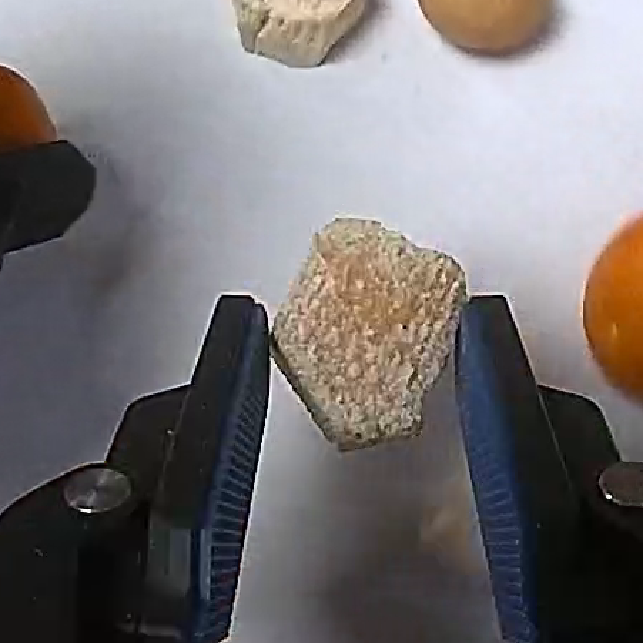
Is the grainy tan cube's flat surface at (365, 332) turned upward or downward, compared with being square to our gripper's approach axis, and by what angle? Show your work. Normal (right, down, forward): x=0.16, y=-0.10, z=-0.98
Fingers: x=0.03, y=-0.49, z=0.87
Result: 35 degrees up.
